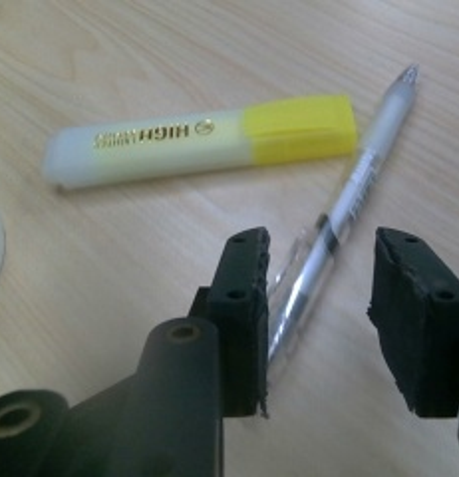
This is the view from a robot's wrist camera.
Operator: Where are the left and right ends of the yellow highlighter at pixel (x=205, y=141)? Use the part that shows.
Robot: (x=40, y=167) and (x=355, y=118)
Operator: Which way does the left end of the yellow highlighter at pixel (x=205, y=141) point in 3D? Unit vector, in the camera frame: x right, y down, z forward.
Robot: [-0.98, 0.14, 0.15]
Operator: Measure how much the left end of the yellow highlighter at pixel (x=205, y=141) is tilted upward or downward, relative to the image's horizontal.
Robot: 9 degrees down
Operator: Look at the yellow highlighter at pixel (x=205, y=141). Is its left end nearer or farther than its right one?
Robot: farther
